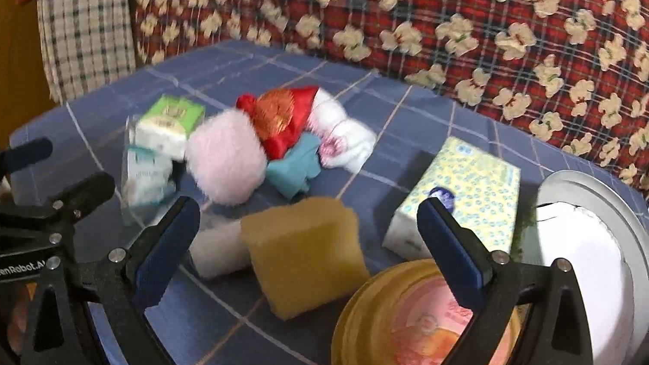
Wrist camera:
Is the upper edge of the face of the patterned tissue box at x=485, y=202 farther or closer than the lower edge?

Farther.

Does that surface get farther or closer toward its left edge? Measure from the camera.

Closer.

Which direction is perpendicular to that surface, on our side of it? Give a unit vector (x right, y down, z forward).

x=0.10, y=-0.70, z=-0.71

